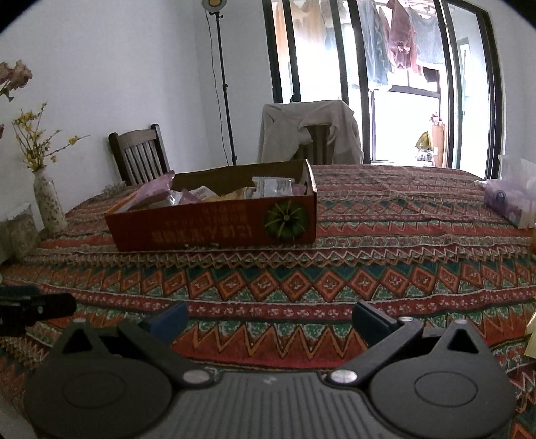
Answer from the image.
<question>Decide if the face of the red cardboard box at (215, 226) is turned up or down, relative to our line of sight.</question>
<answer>Down.</answer>
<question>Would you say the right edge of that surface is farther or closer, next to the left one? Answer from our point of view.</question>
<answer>Closer.</answer>
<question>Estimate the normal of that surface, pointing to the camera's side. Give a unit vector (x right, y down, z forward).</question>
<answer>x=-0.08, y=0.45, z=-0.89</answer>
